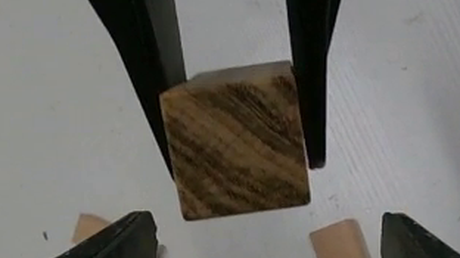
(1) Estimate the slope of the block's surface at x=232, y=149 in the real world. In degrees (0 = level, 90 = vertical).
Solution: 27 deg
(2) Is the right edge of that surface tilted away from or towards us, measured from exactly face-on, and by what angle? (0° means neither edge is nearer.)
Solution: 5 deg towards
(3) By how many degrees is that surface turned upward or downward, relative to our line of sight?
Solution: 13 deg down
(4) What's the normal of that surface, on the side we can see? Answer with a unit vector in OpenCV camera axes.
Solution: (-0.09, 0.19, -0.98)
